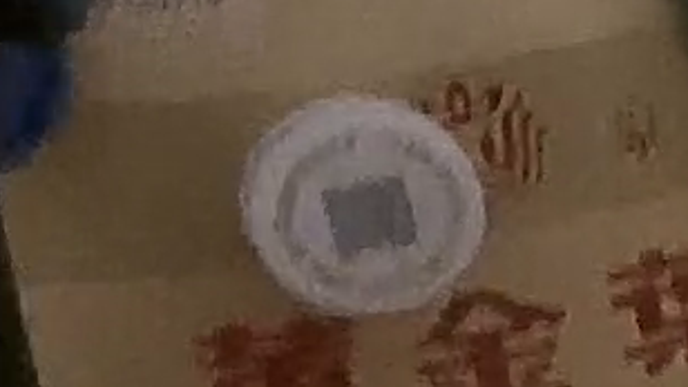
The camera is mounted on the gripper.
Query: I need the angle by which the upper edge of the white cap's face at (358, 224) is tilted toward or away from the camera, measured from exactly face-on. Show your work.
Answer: Normal (right, down, forward): [0.11, 0.23, -0.97]
Result: toward by 14 degrees
